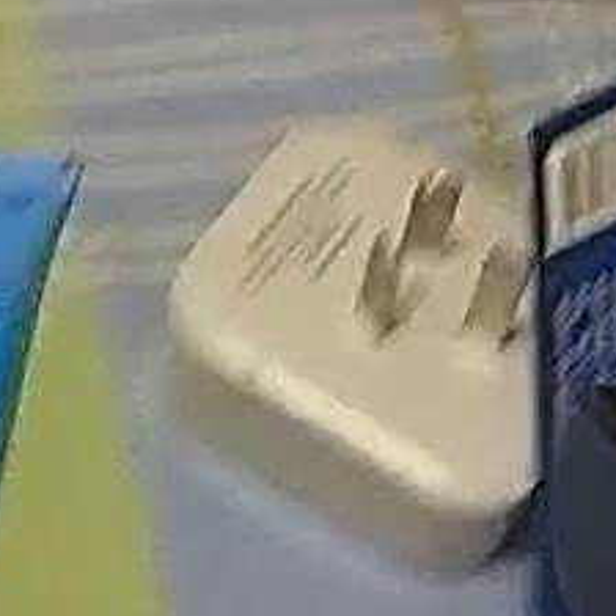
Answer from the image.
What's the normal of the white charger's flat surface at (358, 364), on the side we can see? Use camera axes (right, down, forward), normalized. (0.05, -0.42, -0.91)
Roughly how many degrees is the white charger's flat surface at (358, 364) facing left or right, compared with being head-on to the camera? 5° right
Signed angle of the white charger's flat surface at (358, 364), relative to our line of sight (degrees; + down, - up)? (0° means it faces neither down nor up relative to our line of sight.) -23
